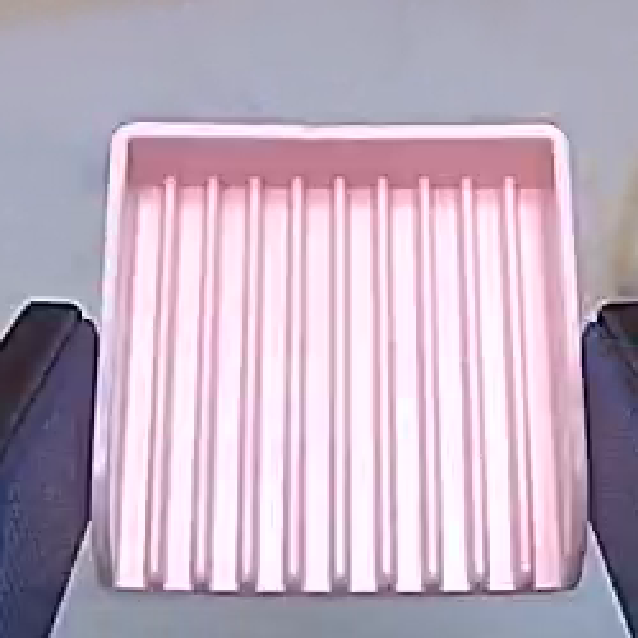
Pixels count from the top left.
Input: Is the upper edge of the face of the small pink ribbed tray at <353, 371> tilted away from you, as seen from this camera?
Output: yes
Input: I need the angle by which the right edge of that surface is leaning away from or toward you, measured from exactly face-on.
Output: away from me by 2 degrees
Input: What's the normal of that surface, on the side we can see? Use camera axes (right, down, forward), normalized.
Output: x=0.02, y=-0.37, z=-0.93
